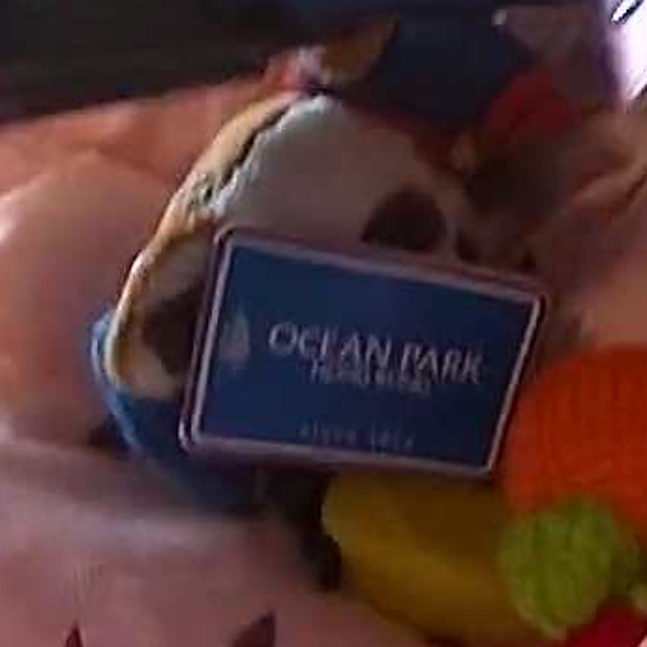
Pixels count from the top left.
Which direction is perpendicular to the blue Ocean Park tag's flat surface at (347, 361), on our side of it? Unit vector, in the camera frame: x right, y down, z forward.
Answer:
[0.06, 0.13, -0.99]
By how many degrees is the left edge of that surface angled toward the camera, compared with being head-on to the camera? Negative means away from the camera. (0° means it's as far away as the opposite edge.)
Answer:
5
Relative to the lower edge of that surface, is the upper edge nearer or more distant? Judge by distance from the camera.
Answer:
nearer
